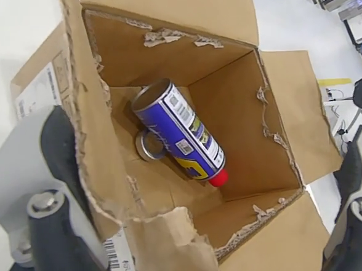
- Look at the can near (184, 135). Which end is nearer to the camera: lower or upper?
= The upper end
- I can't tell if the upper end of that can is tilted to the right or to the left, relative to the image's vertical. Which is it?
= To the left
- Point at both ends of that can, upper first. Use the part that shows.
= (145, 87) and (223, 183)
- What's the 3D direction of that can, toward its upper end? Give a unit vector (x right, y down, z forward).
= x=-0.55, y=-0.68, z=-0.49
